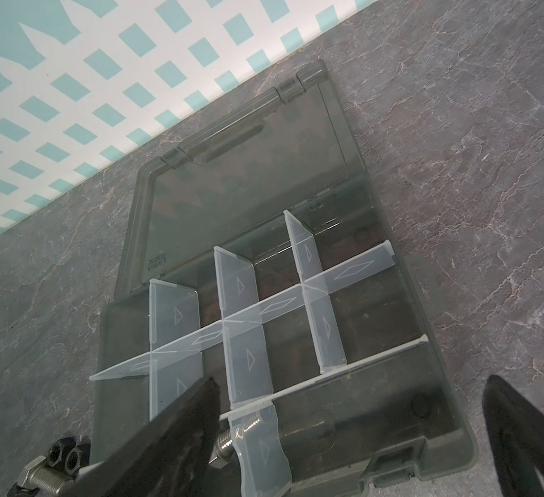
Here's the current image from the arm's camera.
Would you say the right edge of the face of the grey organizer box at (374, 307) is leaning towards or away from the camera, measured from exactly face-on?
towards

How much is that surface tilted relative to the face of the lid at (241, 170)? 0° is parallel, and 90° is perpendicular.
1°

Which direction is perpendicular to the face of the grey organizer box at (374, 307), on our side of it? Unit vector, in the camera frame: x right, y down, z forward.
(-0.54, -0.31, -0.78)

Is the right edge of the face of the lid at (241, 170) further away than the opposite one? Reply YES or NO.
NO

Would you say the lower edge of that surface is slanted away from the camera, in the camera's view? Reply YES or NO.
NO

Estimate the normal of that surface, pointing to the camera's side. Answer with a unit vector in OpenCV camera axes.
(-0.54, -0.29, -0.79)

